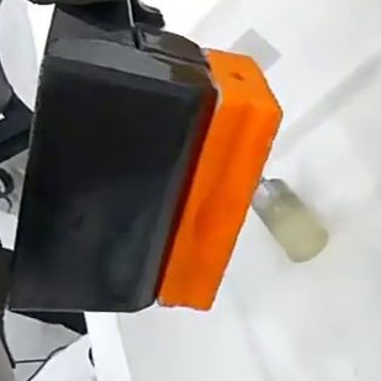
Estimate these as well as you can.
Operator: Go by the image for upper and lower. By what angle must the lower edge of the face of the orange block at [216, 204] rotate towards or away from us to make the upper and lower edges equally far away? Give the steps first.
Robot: Normal (right, down, forward): x=0.18, y=0.47, z=-0.86
Result: turn it 30 degrees towards us
